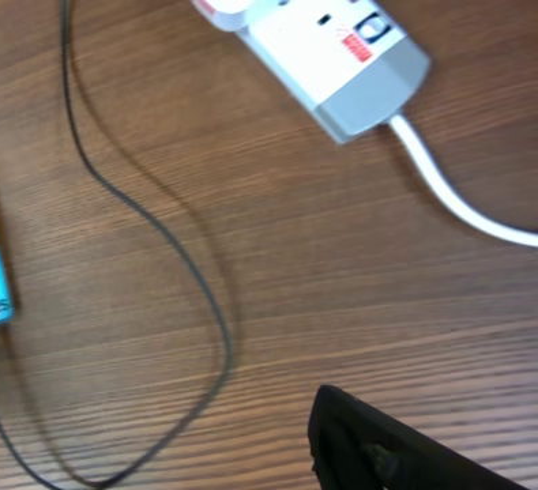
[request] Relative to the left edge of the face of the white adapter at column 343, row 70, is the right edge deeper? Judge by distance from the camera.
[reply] Yes
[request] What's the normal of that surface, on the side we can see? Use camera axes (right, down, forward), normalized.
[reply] [0.10, 0.02, -0.99]
